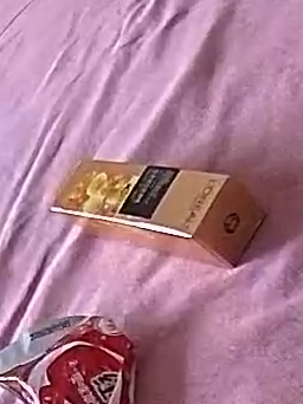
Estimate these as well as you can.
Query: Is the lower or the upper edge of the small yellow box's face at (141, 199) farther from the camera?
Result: upper
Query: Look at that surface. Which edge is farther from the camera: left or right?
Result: left
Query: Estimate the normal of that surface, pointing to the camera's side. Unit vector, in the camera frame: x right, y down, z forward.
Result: [-0.62, -0.52, -0.59]
